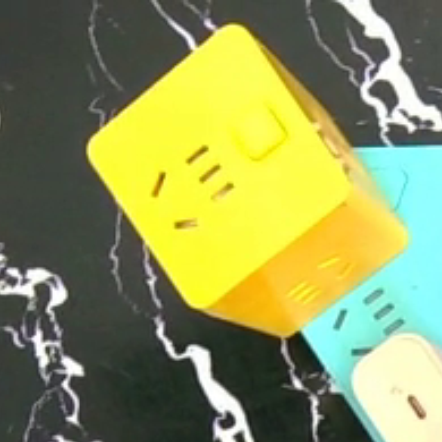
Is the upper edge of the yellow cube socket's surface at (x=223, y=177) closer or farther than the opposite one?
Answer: farther
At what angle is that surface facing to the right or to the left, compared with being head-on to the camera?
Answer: left by 27°
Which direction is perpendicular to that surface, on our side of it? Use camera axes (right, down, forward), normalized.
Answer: x=-0.45, y=-0.22, z=-0.87
